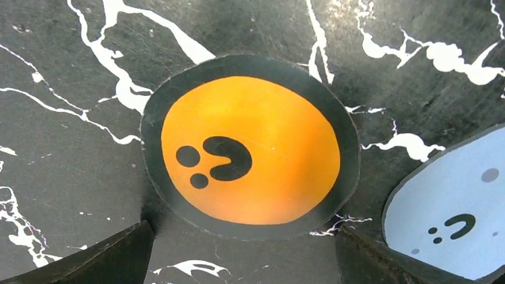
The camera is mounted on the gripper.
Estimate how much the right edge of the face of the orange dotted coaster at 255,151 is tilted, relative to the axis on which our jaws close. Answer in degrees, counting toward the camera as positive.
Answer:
0
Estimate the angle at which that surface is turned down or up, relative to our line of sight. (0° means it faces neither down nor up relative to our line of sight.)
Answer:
Down by 25°.
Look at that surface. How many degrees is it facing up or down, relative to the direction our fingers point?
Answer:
Up by 18°.
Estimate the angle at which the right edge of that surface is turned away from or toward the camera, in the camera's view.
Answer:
Away by 2°.
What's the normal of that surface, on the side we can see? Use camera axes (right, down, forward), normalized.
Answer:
x=0.02, y=0.39, z=-0.92
